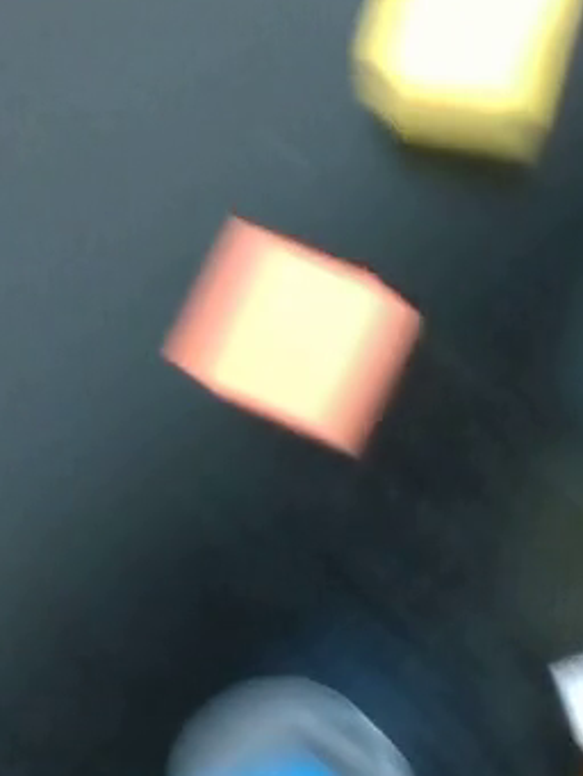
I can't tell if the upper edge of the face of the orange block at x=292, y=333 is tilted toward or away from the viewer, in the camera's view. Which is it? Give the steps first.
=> Normal (right, down, forward): x=-0.18, y=-0.16, z=-0.97
Result: Away
